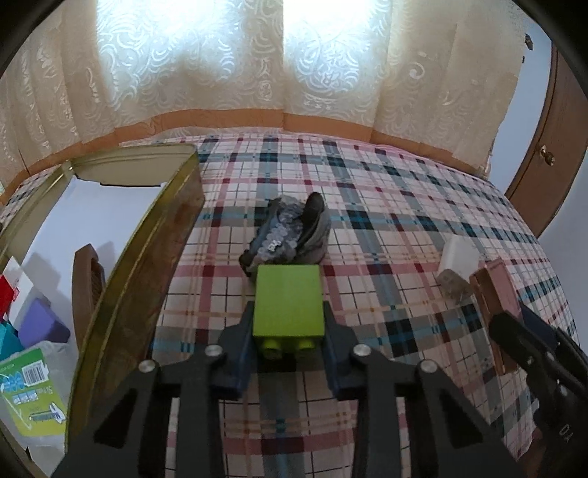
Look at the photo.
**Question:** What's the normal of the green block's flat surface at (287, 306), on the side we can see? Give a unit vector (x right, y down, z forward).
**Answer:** (0.00, -0.66, -0.75)

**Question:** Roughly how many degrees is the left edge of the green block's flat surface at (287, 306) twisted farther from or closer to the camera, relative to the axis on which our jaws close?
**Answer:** 2 deg farther

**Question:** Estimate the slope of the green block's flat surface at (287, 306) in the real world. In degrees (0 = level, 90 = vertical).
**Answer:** 7 deg

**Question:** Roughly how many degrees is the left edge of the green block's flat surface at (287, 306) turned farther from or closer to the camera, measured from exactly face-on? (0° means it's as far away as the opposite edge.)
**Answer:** 1 deg farther

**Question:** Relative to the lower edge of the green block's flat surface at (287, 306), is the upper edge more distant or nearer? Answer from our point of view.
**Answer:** More distant

